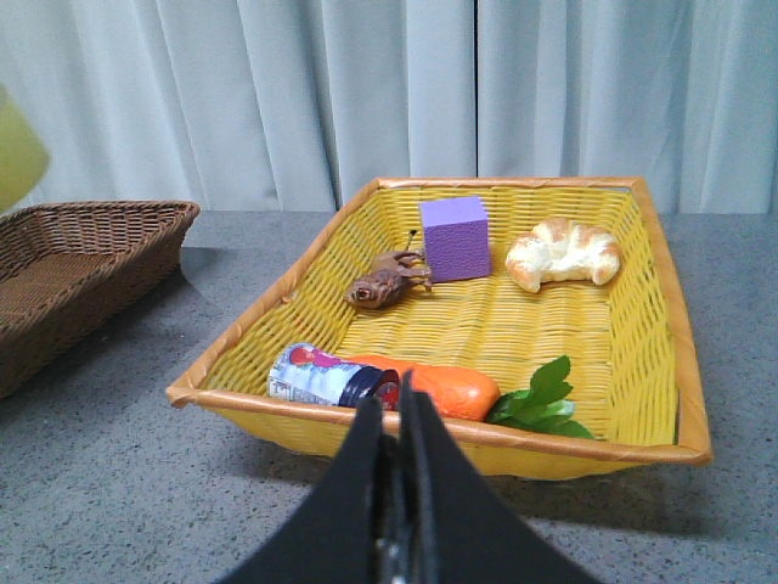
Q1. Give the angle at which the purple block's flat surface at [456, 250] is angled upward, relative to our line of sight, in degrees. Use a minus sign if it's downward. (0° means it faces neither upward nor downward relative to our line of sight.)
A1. -27

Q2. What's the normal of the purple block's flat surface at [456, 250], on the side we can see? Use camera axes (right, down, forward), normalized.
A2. (0.06, 0.51, -0.86)

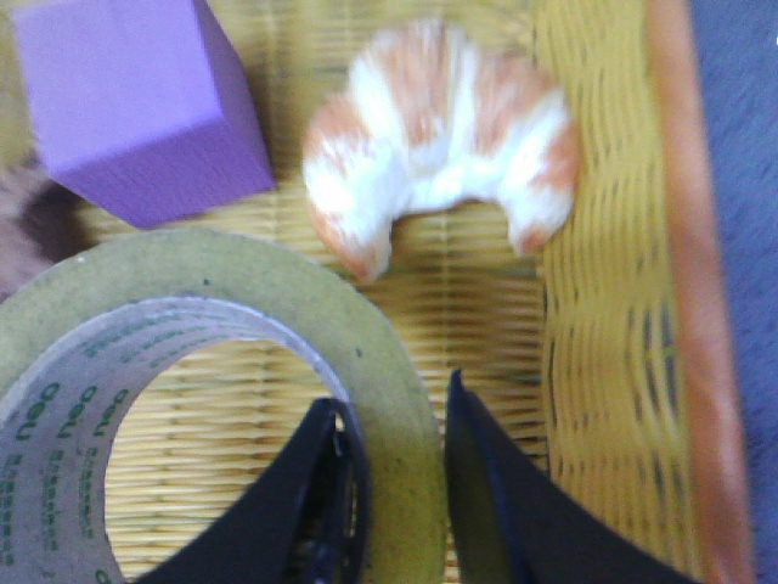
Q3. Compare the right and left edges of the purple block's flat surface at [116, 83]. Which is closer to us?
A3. the right edge

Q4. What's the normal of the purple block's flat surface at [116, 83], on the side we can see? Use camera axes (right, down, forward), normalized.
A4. (-0.10, -0.16, -0.98)

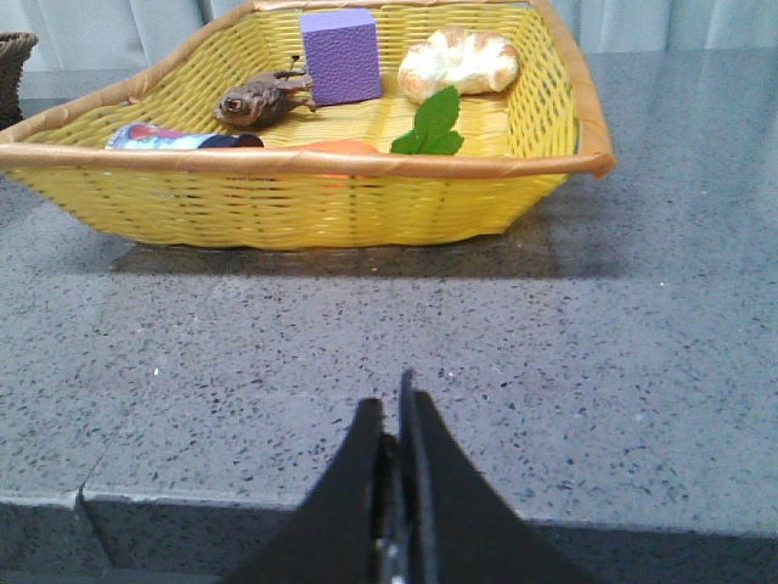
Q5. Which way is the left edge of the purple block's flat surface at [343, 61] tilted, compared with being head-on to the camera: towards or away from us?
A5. towards us

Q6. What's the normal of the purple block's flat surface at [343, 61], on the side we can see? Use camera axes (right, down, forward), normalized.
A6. (0.20, 0.59, -0.79)

